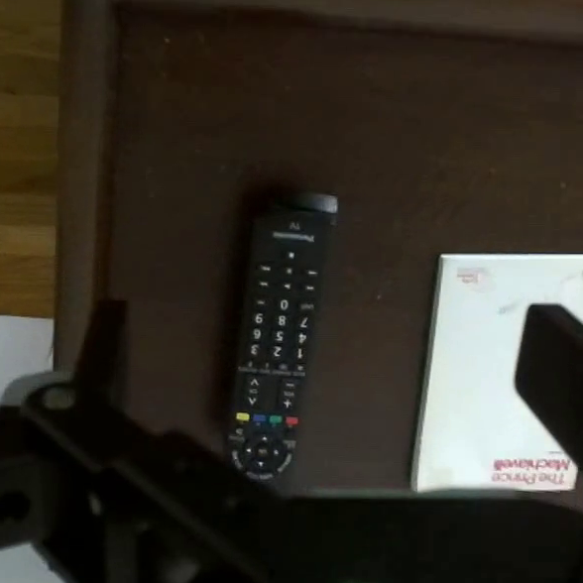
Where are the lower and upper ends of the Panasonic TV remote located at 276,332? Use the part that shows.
252,479 and 298,190
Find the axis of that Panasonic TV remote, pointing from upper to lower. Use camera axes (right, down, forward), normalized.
[-0.16, 0.95, 0.28]
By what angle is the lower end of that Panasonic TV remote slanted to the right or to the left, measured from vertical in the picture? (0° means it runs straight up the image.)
to the left by 9 degrees
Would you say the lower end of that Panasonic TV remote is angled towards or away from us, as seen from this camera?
away from us
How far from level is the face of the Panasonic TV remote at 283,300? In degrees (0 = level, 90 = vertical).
5 degrees
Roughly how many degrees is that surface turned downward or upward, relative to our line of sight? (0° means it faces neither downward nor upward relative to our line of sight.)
downward by 21 degrees
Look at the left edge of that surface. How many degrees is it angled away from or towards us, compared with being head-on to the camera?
towards us by 5 degrees
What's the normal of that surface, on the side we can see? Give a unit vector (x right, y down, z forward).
[0.09, 0.34, -0.94]
